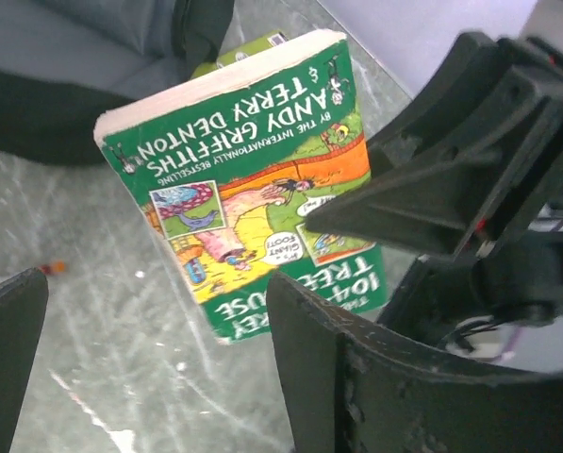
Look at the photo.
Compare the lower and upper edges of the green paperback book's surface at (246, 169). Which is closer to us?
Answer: The upper edge.
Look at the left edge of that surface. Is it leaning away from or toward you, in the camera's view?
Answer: Toward me.
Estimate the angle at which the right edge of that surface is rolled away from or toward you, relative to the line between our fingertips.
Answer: Away from me by 4 deg.
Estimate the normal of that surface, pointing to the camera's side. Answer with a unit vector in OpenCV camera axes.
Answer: [0.25, 0.67, -0.70]
